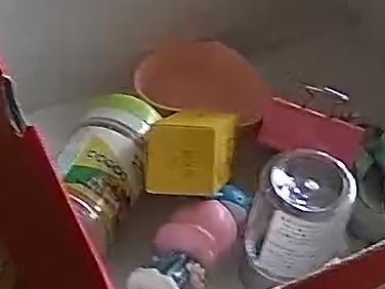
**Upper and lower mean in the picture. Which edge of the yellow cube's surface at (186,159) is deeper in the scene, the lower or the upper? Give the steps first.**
Normal (right, down, forward): [-0.14, 0.13, -0.98]
Result: Lower

